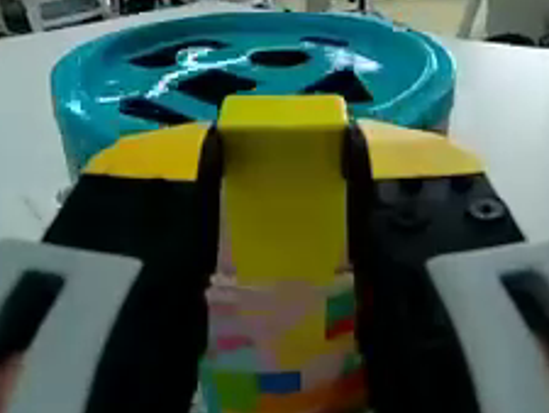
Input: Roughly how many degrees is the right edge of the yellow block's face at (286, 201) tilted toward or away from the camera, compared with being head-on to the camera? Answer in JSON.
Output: {"direction": "toward", "degrees": 3}
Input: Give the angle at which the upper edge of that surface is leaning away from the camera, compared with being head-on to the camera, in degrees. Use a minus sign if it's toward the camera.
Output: -42
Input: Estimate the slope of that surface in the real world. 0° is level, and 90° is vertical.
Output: 84 degrees.
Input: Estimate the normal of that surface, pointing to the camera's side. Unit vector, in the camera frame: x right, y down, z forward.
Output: x=-0.06, y=0.68, z=-0.73
